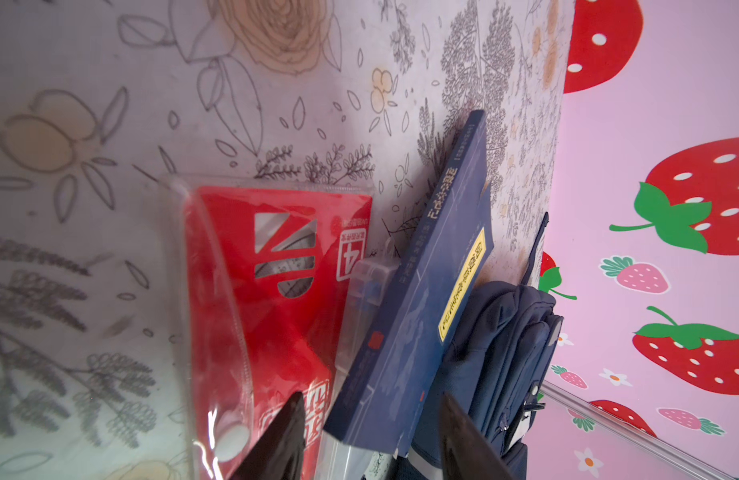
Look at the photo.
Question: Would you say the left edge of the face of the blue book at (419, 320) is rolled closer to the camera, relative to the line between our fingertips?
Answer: yes

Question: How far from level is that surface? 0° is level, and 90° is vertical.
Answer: 10°

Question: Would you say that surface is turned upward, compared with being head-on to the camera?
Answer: no

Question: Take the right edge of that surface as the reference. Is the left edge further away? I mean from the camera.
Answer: no

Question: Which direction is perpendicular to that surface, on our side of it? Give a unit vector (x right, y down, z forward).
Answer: x=0.82, y=0.20, z=-0.53

